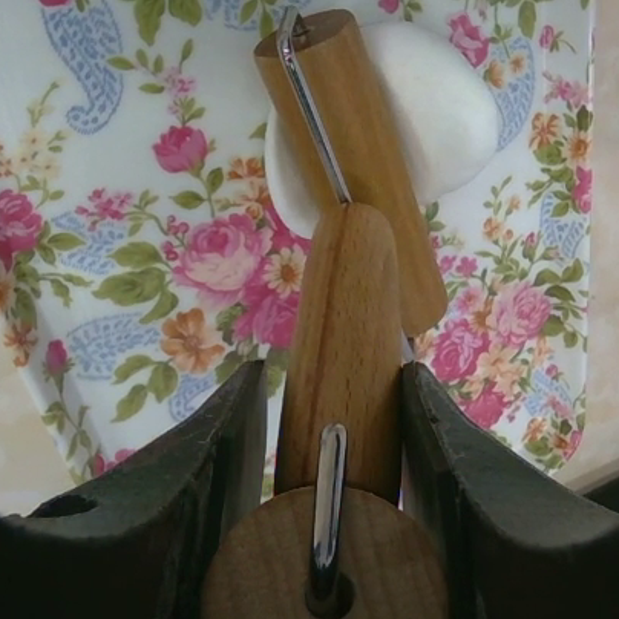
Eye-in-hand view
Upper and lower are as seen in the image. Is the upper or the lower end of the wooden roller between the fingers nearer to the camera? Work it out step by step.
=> Ends: upper (x=357, y=203); lower (x=338, y=499)
Axis, lower to upper (right, down, forward): x=0.09, y=-0.68, z=0.73
Result: The lower end
